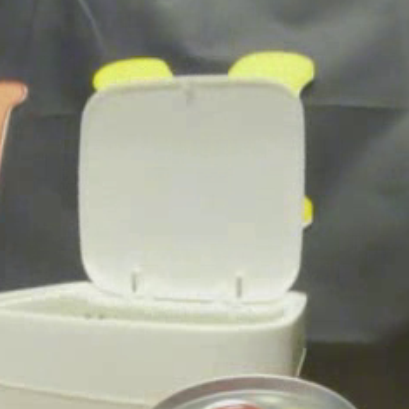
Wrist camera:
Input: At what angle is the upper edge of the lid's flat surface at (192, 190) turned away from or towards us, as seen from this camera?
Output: Away from us by 4 degrees
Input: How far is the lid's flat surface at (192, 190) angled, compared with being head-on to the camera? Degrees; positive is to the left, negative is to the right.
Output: 18
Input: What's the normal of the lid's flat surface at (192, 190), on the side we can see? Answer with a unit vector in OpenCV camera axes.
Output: [-0.29, -0.03, -0.96]
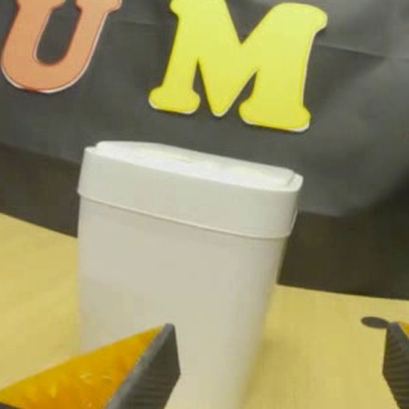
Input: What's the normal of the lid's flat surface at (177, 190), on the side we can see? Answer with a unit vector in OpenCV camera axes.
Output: [-0.25, 0.18, -0.95]
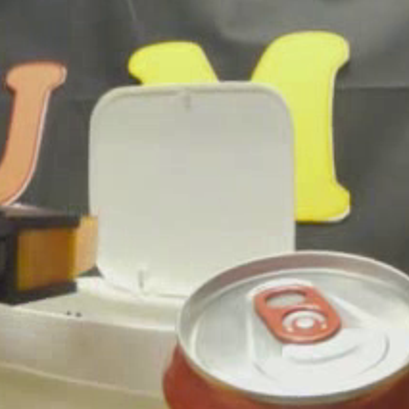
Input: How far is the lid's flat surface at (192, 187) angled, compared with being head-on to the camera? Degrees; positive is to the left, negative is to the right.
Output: 27
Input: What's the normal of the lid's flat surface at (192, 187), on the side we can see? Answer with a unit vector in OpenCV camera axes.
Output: [-0.43, 0.04, -0.90]
